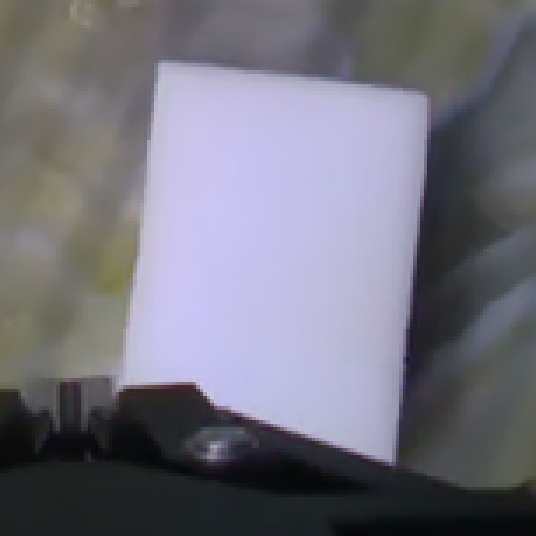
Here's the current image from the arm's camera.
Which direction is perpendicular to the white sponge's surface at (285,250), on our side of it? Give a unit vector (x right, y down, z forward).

[0.06, 0.07, -1.00]

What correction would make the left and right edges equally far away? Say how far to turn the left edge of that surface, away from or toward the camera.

turn it 4 deg away from the camera

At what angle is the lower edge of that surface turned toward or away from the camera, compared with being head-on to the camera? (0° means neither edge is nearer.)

4 deg away from the camera

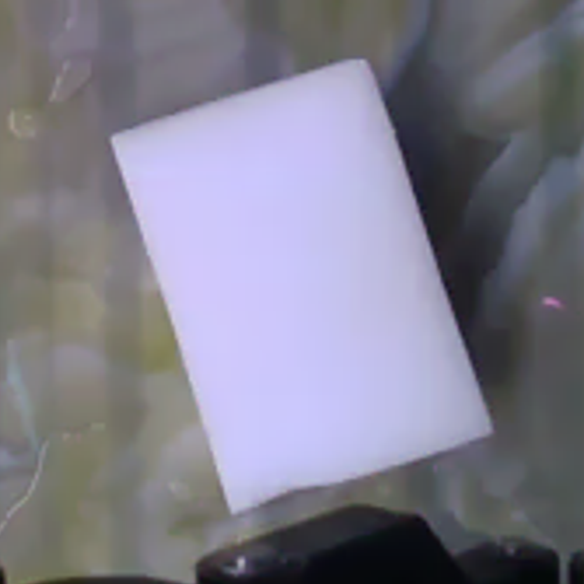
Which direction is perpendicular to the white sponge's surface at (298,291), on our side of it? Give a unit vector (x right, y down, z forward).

[-0.01, 0.10, -0.99]

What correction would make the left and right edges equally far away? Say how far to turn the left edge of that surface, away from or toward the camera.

0 deg

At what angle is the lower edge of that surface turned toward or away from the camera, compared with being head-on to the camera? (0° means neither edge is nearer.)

6 deg away from the camera

